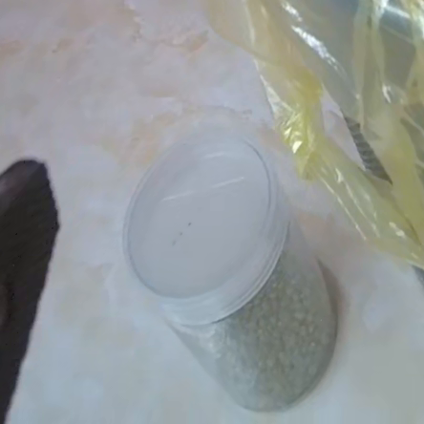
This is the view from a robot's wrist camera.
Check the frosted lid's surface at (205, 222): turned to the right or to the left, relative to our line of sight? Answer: Left
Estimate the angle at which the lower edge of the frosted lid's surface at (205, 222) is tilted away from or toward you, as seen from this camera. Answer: 25 deg toward
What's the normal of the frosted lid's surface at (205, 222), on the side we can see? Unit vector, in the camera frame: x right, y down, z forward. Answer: [-0.31, -0.40, -0.86]
